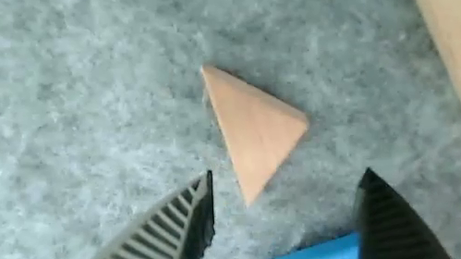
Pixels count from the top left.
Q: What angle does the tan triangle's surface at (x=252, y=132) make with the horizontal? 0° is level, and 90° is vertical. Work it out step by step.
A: Normal (right, down, forward): (-0.07, 0.31, -0.95)
Up: (-0.01, 0.43, -0.90)
Result: 8°.
